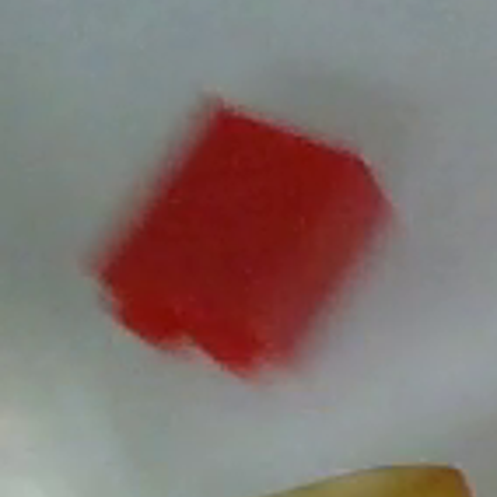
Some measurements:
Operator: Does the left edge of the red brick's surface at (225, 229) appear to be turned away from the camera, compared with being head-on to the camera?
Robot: yes
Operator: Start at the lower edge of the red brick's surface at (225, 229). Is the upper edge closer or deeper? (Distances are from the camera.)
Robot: deeper
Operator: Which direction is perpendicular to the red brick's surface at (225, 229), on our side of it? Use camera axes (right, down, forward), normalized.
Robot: [-0.25, -0.36, -0.90]
